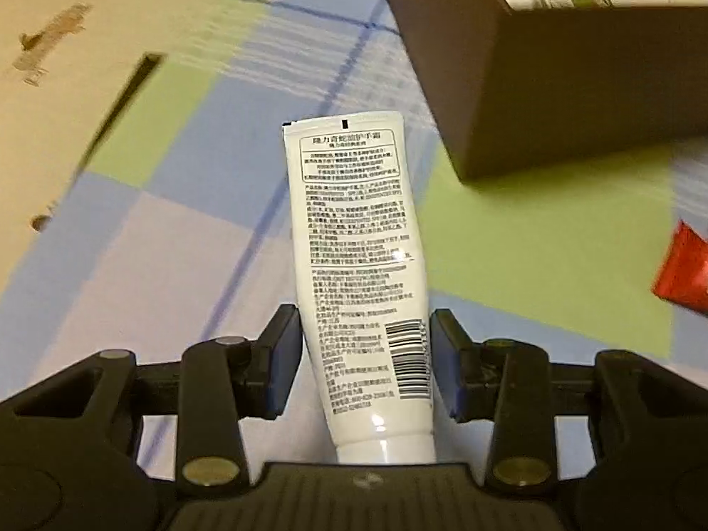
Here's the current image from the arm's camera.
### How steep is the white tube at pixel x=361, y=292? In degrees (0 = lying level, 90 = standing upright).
11°

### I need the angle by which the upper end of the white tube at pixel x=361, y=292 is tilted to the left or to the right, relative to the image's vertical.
8° left

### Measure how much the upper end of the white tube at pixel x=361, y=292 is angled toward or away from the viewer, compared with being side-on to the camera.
13° away

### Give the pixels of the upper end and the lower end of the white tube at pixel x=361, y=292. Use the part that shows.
x=336, y=114 and x=387, y=469

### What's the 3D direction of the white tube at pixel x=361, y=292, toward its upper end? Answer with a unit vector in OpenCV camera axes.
[-0.13, -0.96, 0.25]

